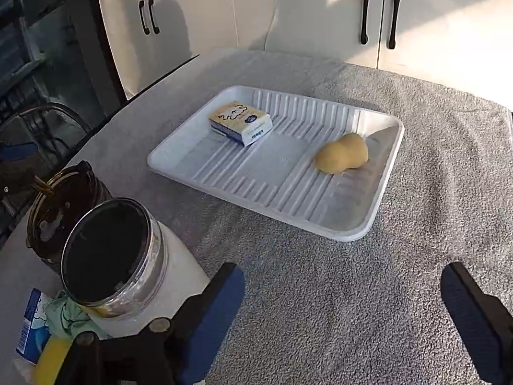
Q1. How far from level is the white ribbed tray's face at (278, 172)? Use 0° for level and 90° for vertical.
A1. 1 degree

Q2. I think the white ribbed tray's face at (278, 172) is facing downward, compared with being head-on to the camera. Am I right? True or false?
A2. false

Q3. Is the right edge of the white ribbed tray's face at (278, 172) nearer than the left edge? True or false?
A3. true

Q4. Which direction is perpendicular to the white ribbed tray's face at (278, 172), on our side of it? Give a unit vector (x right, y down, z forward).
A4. (-0.19, -0.66, -0.72)

